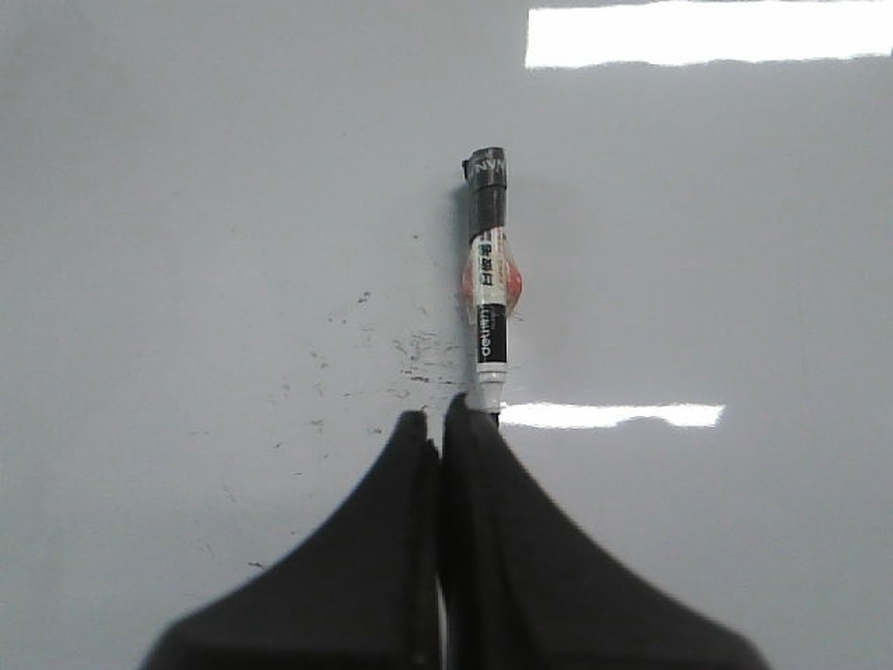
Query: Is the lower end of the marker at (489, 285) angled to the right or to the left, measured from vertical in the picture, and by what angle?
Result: right by 1 deg
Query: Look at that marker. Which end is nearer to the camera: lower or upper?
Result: lower
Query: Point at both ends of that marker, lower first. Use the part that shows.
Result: (492, 422) and (487, 147)
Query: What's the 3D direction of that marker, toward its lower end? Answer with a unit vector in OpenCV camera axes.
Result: x=0.01, y=0.99, z=-0.15
